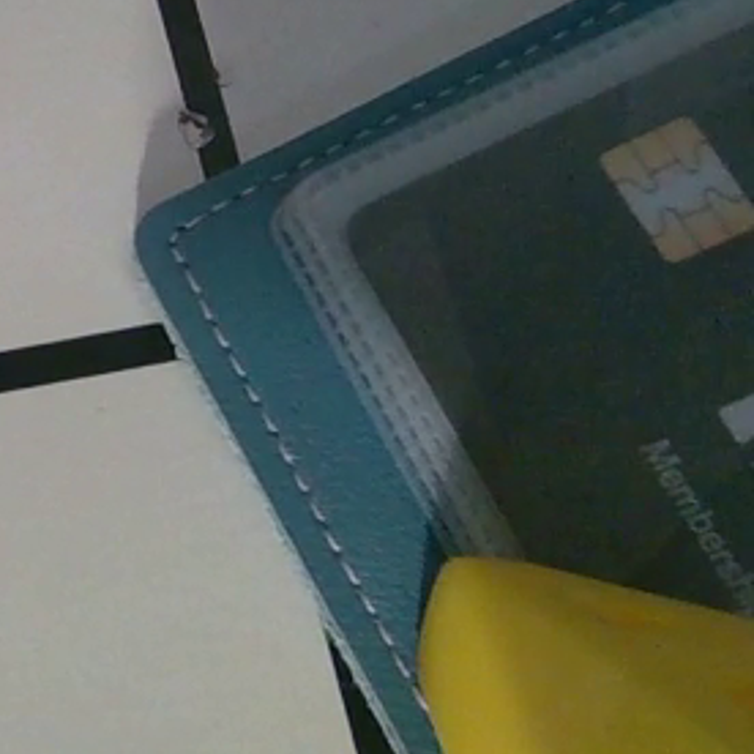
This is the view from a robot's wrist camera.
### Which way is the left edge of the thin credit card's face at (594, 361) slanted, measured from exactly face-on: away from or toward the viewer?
toward

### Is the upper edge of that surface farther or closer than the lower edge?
farther

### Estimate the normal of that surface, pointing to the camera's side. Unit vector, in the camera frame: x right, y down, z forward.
(0.30, -0.11, -0.95)

